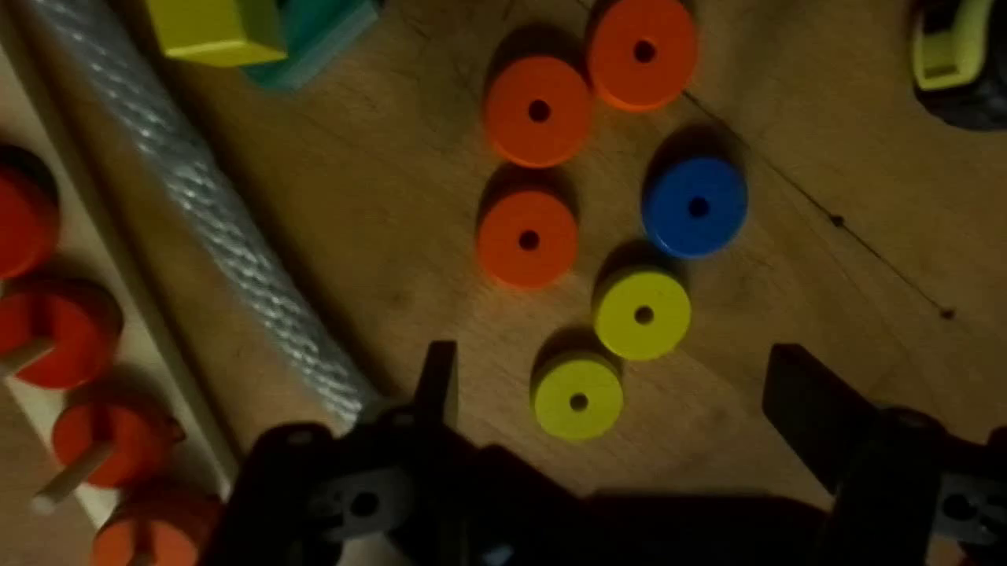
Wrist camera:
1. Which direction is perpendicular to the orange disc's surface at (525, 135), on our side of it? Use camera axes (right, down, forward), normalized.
x=0.09, y=0.29, z=-0.95
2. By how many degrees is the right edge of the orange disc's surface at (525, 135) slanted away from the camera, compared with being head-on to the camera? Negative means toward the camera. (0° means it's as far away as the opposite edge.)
7
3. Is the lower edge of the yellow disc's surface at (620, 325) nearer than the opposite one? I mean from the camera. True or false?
false
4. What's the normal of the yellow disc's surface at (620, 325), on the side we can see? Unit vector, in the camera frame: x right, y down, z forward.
x=0.06, y=0.31, z=-0.95
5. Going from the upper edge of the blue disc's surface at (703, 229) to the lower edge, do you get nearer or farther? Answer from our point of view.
farther
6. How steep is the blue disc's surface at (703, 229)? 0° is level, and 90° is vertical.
1°
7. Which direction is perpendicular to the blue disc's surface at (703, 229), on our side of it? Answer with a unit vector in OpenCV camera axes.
x=0.04, y=0.29, z=-0.96
